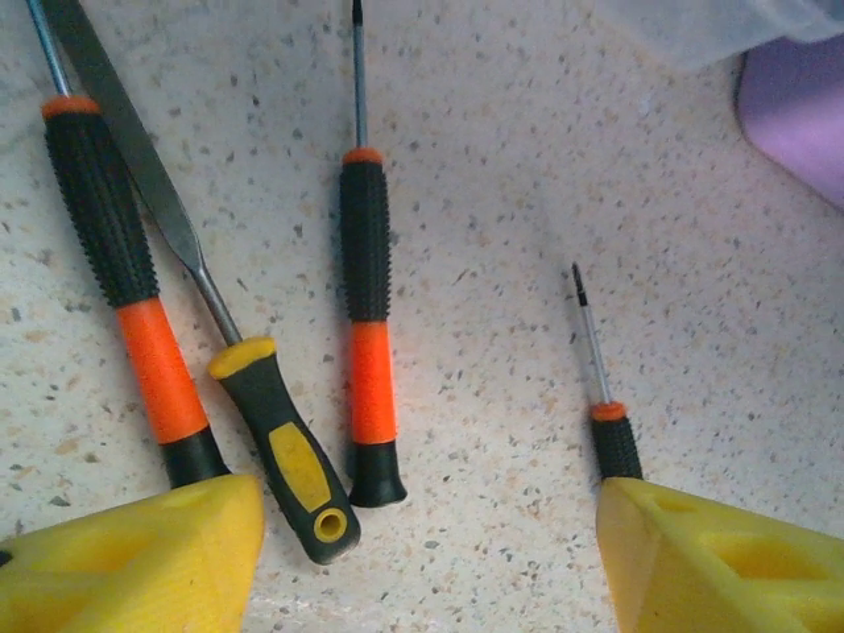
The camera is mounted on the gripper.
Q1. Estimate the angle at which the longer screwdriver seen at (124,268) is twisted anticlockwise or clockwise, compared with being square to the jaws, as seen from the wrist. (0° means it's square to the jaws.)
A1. Anticlockwise by 18°

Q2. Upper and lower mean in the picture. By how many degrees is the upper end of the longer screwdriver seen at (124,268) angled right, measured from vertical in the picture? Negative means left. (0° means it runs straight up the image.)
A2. -20

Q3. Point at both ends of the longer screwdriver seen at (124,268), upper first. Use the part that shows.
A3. (27,0) and (202,484)

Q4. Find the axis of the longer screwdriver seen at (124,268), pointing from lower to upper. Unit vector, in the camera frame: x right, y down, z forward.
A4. (-0.29, -0.95, -0.10)

